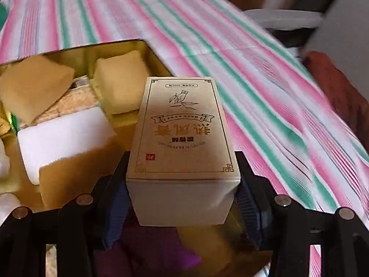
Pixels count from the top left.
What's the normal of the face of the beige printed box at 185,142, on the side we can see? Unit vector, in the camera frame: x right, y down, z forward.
x=-0.01, y=-0.69, z=-0.72
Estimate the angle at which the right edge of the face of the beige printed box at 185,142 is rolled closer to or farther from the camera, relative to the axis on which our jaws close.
Closer to the camera by 1°
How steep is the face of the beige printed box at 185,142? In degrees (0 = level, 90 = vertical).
15°
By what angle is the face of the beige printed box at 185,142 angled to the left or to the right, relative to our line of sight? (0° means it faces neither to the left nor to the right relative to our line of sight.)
To the left by 1°
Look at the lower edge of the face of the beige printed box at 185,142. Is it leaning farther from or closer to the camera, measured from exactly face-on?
Closer to the camera
